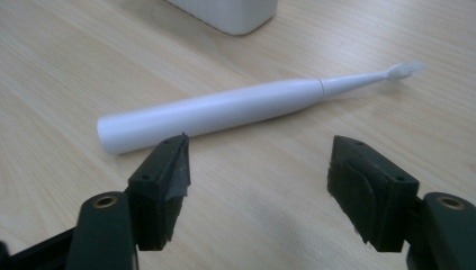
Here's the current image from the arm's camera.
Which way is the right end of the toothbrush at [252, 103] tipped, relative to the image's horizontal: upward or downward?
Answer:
up
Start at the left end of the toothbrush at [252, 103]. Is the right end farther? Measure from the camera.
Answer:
yes
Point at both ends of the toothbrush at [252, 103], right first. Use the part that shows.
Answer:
[423, 66] and [98, 136]
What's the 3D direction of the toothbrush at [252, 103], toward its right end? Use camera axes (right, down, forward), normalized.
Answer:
x=0.96, y=-0.23, z=0.18
